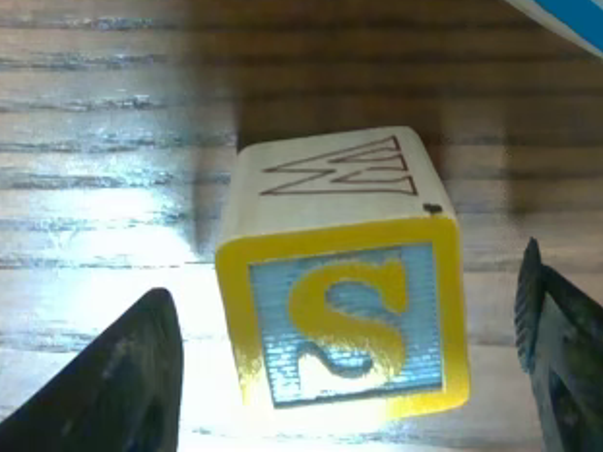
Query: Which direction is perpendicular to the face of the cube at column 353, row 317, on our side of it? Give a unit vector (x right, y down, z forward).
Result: [0.00, 0.48, -0.87]
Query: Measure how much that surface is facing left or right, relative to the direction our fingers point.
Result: right by 3 degrees
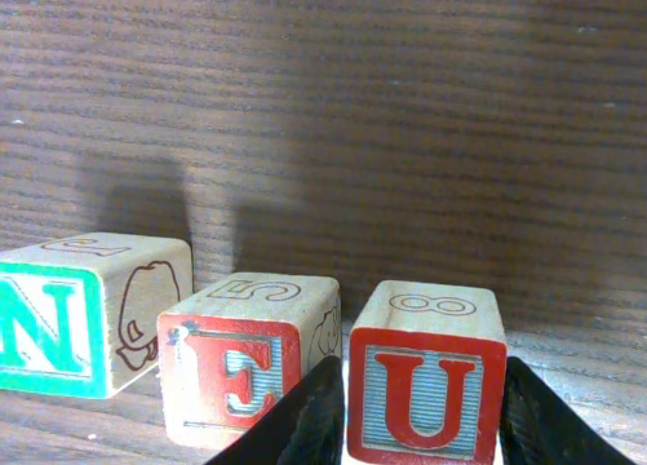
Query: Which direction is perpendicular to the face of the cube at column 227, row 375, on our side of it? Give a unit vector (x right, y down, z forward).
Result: [-0.28, 0.16, -0.95]
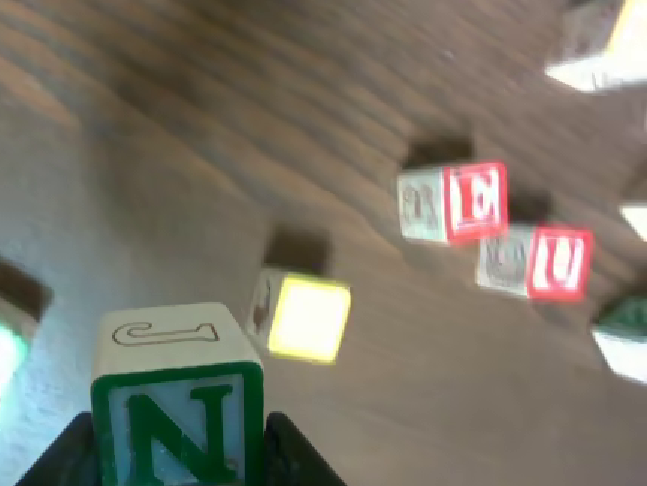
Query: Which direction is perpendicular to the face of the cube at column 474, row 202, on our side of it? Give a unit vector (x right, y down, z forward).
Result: [0.44, 0.12, -0.89]
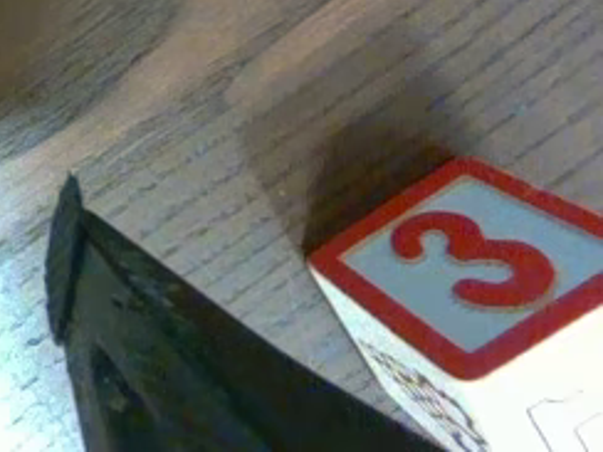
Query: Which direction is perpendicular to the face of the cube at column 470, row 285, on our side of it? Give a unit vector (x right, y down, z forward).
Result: [-0.33, -0.67, -0.67]
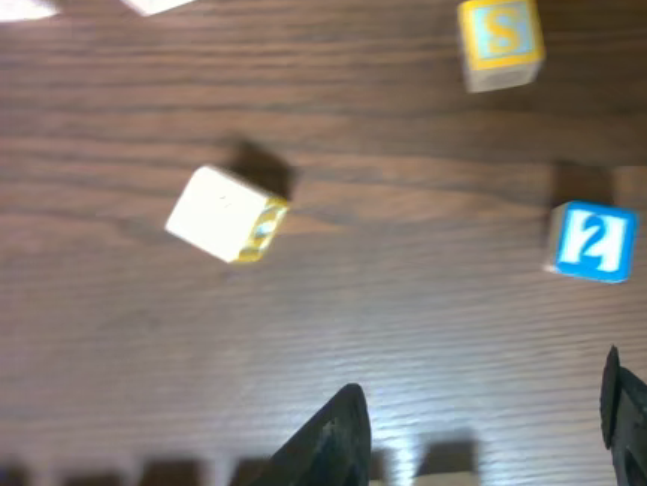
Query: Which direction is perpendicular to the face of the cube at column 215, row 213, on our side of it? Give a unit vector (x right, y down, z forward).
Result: [-0.25, 0.01, -0.97]
